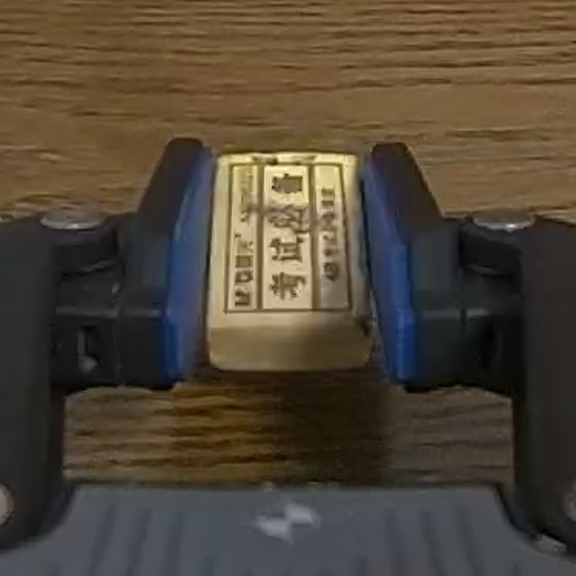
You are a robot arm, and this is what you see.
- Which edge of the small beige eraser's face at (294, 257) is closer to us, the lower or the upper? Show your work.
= Normal (right, down, forward): x=0.01, y=-0.62, z=-0.78
Result: Lower.
